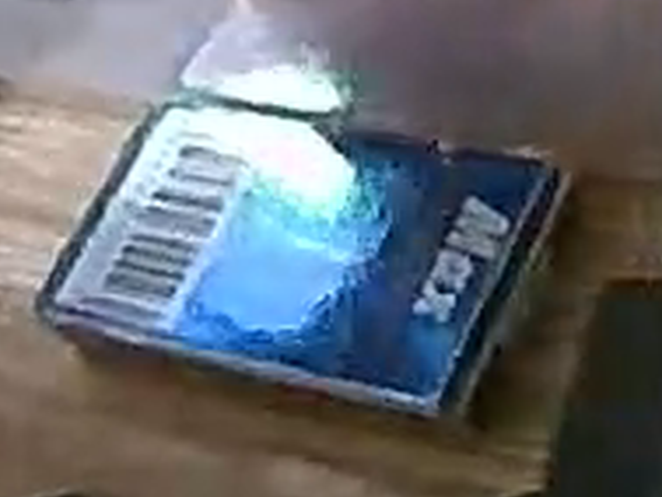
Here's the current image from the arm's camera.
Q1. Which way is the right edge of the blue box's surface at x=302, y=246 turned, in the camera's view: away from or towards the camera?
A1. Towards.

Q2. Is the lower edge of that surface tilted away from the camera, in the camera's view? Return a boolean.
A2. False

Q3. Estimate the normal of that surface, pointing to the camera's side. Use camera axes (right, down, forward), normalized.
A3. [-0.43, -0.55, -0.72]

